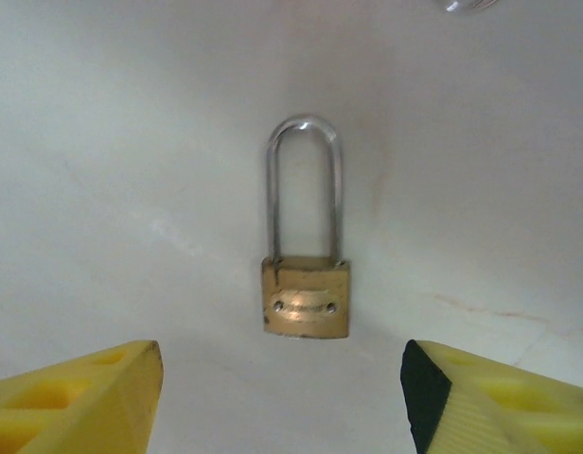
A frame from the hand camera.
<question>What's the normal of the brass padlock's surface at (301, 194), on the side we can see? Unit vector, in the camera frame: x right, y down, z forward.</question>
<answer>(-0.18, 0.24, -0.95)</answer>
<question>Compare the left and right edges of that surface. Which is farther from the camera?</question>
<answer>Left.</answer>
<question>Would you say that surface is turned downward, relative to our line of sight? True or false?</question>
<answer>True.</answer>
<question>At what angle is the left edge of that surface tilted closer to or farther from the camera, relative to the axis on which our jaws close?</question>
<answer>Farther by 12°.</answer>
